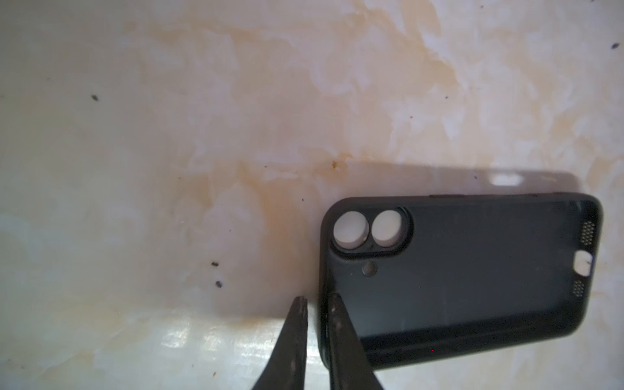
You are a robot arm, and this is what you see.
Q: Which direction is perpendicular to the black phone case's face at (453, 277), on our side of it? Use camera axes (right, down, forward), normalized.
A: [0.17, 0.15, -0.97]
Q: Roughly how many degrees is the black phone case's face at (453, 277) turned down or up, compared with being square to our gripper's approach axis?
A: Up by 20°
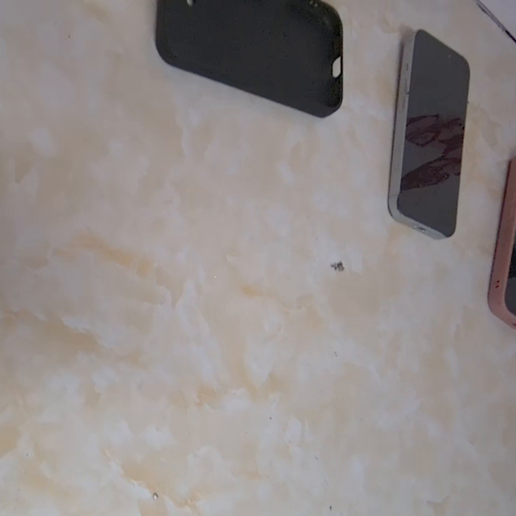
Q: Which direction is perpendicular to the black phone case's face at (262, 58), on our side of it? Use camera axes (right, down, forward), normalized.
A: [0.69, -0.22, -0.69]
